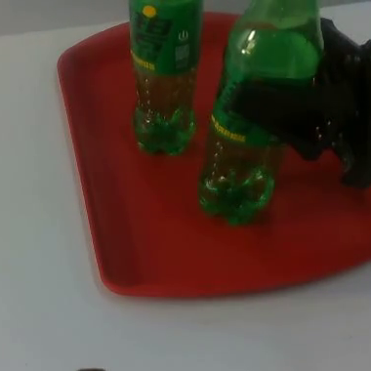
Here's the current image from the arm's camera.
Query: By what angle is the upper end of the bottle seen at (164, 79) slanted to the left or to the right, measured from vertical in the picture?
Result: 1 deg to the right.
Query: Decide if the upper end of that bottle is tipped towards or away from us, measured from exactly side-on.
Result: Towards us.
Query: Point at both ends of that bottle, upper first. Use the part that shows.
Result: (165, 0) and (163, 153)
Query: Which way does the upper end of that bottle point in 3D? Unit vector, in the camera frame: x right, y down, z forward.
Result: [0.03, -0.64, -0.77]
